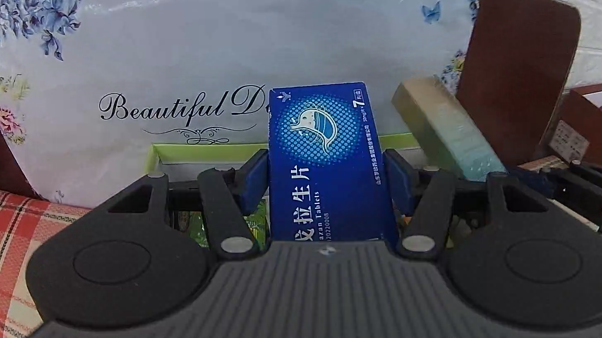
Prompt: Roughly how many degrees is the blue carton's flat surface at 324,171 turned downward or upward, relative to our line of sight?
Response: 23° up

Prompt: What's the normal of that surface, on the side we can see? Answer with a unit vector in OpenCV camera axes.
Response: [-0.07, -0.39, -0.92]

